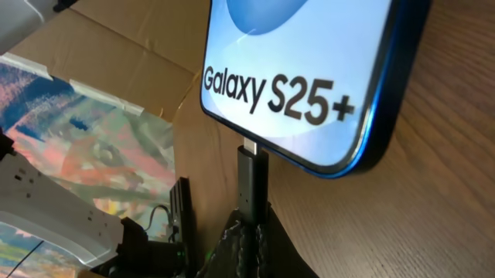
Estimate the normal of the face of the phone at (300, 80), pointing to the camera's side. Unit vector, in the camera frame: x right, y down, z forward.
x=-0.78, y=-0.02, z=-0.63
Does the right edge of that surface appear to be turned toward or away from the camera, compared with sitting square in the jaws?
toward
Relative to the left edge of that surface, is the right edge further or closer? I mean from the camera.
closer
